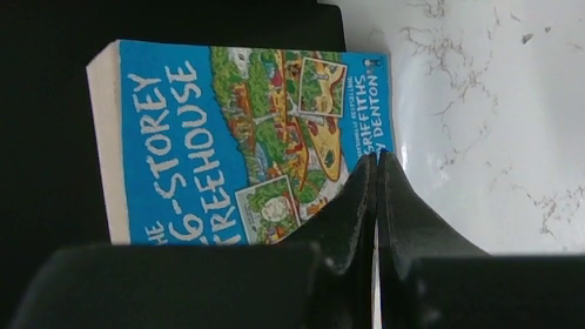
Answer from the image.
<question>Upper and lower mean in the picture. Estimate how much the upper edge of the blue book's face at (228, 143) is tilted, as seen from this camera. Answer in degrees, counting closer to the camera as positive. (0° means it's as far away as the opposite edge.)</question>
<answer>-3</answer>
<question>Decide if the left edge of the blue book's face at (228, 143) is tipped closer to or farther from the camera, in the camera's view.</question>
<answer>Closer to the camera.</answer>
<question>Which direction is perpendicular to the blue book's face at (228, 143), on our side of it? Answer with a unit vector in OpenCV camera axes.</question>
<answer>(0.58, -0.02, -0.82)</answer>
